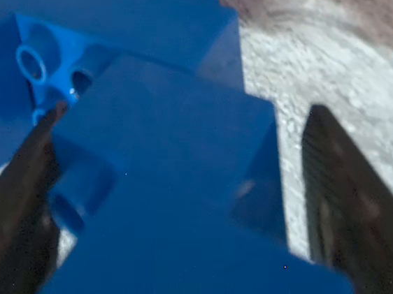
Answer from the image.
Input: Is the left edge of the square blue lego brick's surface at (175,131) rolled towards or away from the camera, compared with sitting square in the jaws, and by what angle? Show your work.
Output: Normal (right, down, forward): x=-0.04, y=-0.65, z=-0.76
Line between the fingertips: x=1.00, y=0.00, z=0.03
Result: 3 degrees away
